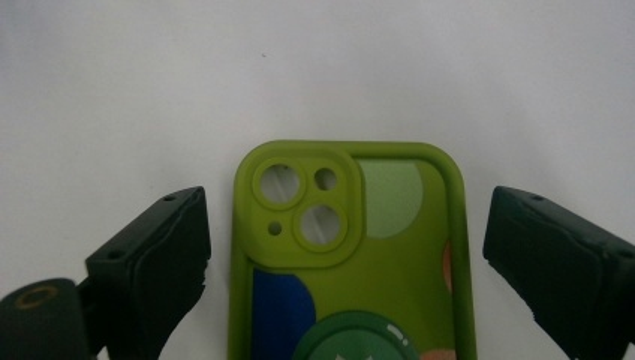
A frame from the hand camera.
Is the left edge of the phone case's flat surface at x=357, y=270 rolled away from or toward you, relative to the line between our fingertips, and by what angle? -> Toward by 2°
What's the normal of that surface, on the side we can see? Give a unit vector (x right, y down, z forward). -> (0.04, -0.14, -0.99)
